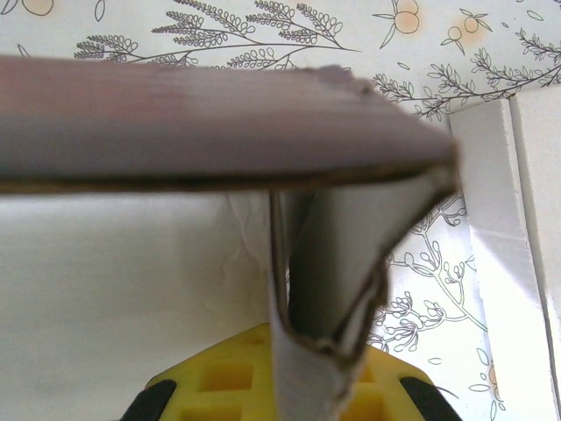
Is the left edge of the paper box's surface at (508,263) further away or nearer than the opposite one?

Further away

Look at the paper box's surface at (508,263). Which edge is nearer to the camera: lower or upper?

Upper

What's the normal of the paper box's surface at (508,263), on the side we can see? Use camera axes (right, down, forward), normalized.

[-0.96, 0.25, -0.14]

